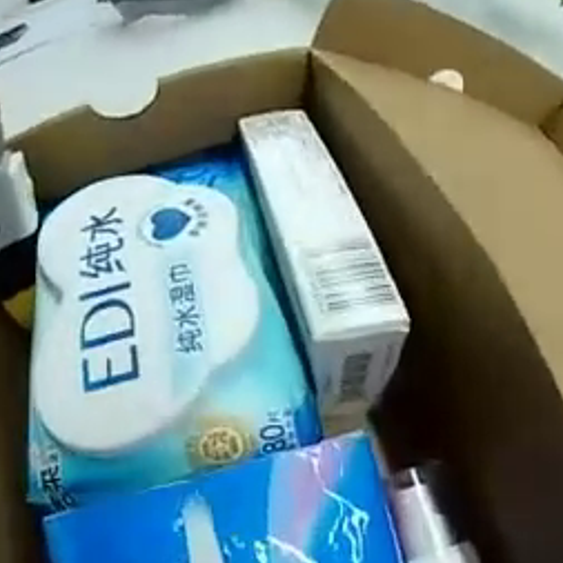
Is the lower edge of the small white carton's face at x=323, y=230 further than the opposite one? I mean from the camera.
No
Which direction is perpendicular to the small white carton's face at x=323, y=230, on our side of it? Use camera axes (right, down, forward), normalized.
x=-0.09, y=-0.60, z=-0.80
